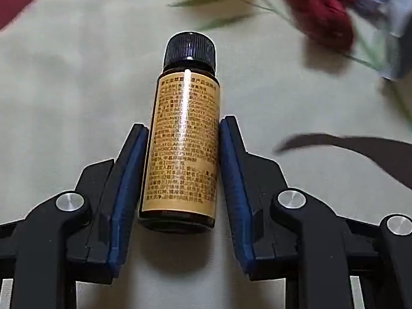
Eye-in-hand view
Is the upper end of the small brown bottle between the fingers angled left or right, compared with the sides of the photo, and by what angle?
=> 4° right
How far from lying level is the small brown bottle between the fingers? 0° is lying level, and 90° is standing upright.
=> 1°
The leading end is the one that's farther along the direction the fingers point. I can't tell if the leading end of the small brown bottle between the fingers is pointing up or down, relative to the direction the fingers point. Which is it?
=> up
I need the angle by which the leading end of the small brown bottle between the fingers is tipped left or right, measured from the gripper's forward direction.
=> 5° right
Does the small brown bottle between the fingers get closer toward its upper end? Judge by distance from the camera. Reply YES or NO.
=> NO
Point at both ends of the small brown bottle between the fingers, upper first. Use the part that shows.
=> x=191, y=32 and x=176, y=232
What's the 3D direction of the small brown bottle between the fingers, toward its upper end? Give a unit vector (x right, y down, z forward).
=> x=0.03, y=-0.92, z=0.40
